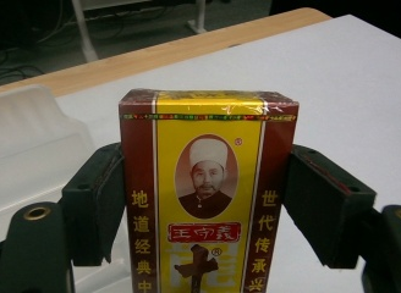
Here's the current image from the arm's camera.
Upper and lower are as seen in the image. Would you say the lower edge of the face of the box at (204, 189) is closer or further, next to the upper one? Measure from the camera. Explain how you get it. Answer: Normal (right, down, forward): [0.08, 0.31, -0.95]
Result: Further
